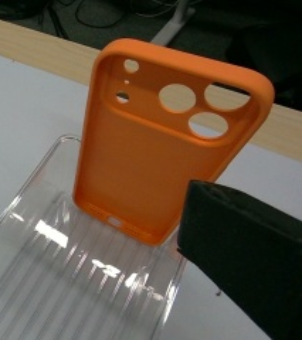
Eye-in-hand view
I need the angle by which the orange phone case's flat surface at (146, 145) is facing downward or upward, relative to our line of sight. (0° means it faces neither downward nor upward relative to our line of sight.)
41° down.
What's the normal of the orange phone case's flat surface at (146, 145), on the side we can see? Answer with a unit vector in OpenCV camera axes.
x=-0.32, y=0.67, z=-0.67
